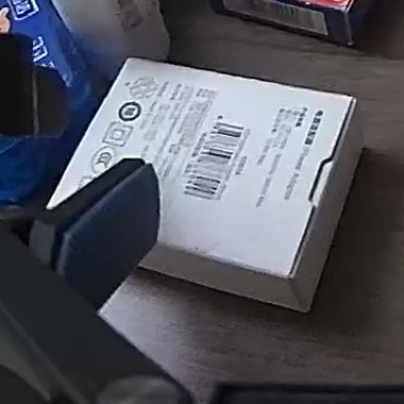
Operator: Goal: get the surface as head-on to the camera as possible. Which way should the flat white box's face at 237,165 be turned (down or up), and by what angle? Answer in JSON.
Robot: {"turn": "down", "degrees": 30}
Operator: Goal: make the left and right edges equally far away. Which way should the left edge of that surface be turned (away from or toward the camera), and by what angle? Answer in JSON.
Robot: {"turn": "toward", "degrees": 16}
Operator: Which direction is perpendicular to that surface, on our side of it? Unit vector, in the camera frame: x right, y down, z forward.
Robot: x=-0.28, y=-0.45, z=-0.85
